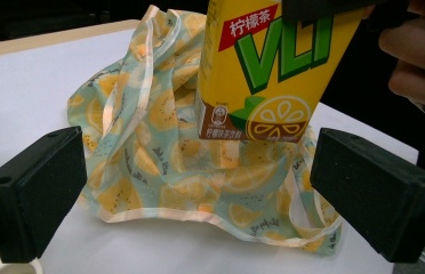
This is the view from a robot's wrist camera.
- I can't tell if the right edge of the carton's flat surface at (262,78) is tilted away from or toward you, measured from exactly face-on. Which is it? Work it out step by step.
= Normal (right, down, forward): [0.08, 0.57, -0.82]
Result: Away from me
